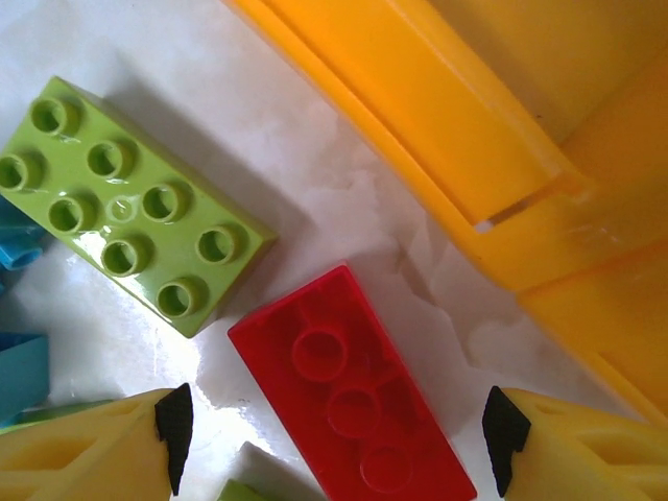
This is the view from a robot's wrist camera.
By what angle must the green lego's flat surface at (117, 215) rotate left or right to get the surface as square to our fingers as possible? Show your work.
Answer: Normal (right, down, forward): [-0.02, 0.05, -1.00]
Fingers: [0.00, -0.43, 0.91]
Result: Turn it right by 1 deg
